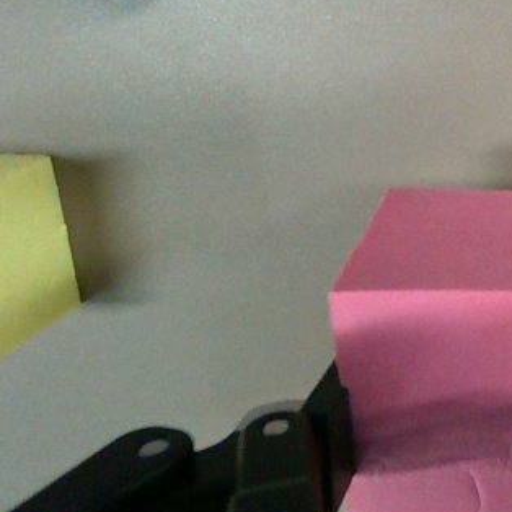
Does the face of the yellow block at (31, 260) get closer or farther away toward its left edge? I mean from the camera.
closer
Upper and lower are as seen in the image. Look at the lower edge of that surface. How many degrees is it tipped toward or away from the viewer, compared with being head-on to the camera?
away by 8°
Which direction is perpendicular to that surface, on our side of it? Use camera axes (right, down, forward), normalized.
x=0.89, y=0.08, z=-0.44
